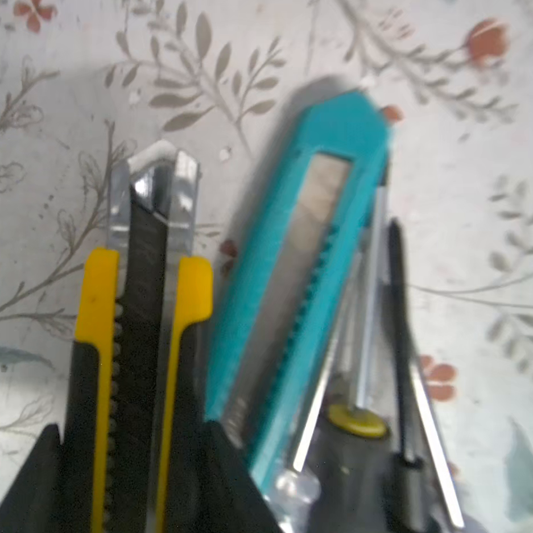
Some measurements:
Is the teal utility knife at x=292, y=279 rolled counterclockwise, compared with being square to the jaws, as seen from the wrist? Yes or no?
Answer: No.
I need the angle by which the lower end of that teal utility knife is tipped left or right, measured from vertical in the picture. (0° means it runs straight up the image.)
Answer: Left by 18°.
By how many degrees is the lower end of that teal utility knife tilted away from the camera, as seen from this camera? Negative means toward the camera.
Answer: 6
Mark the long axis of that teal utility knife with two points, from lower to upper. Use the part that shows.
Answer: x=230, y=474 and x=355, y=81
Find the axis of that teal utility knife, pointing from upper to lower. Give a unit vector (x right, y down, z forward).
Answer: (-0.31, 0.95, 0.08)
